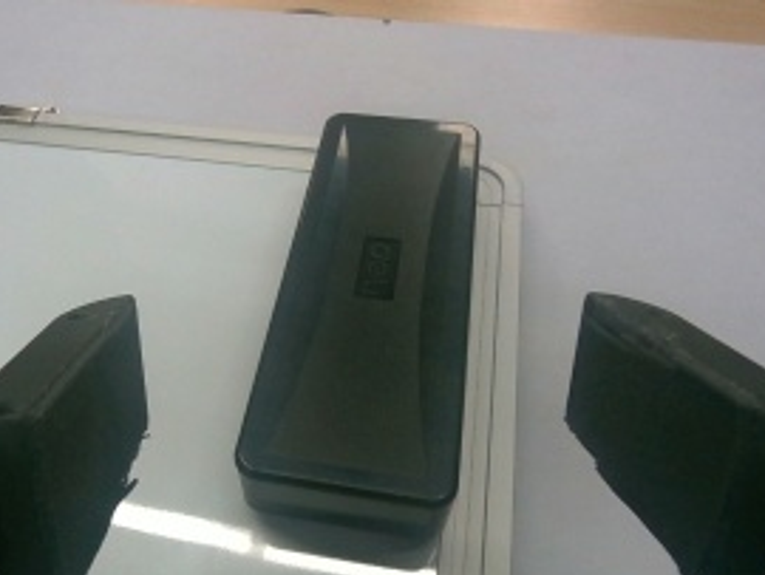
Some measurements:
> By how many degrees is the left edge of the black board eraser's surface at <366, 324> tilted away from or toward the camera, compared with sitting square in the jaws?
1° away from the camera
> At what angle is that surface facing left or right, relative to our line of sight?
4° right
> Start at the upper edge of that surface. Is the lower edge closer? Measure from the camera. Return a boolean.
true
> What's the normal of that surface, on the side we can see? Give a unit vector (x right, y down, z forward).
[0.07, -0.60, -0.80]
